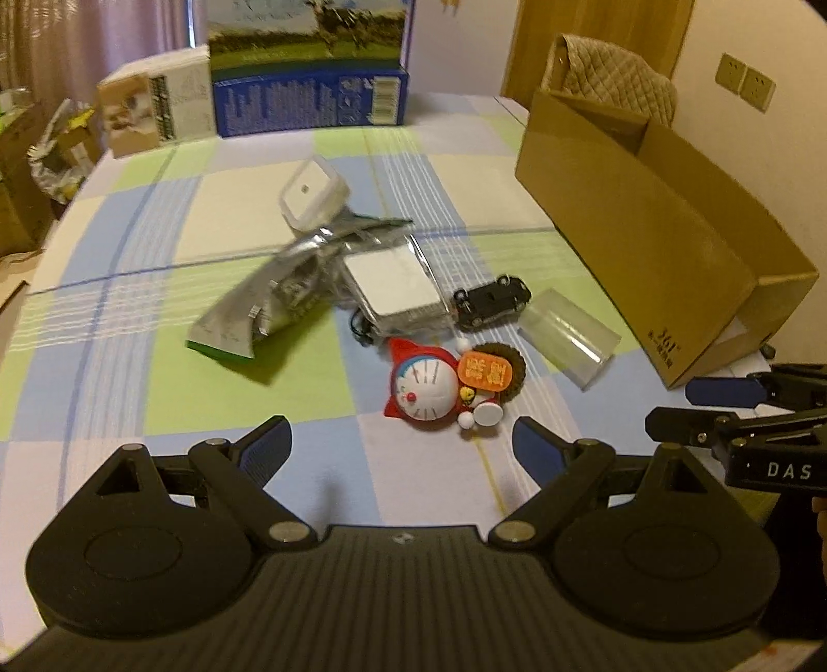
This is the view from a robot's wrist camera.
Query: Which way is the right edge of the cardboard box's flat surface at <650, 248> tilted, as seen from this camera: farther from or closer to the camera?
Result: closer
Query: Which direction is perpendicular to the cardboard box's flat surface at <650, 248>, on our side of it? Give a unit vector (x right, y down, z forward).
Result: x=-0.97, y=0.16, z=-0.20
